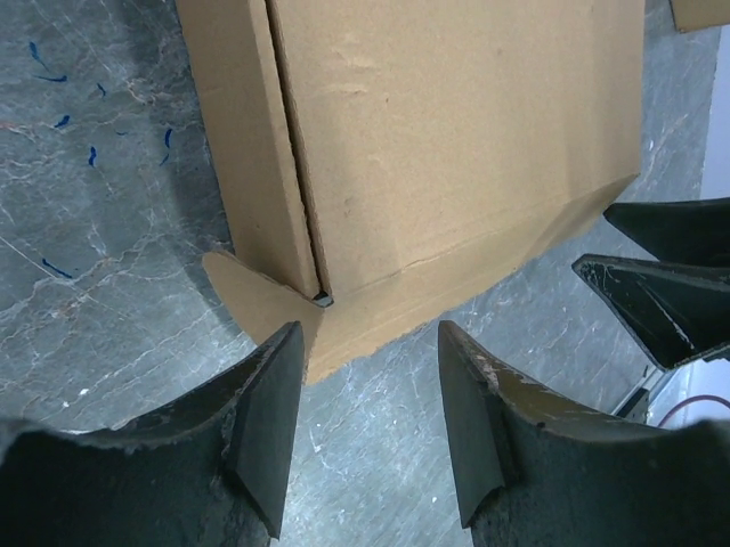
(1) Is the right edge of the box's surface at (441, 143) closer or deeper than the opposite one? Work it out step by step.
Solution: Normal (right, down, forward): x=0.62, y=0.17, z=-0.77
Result: deeper
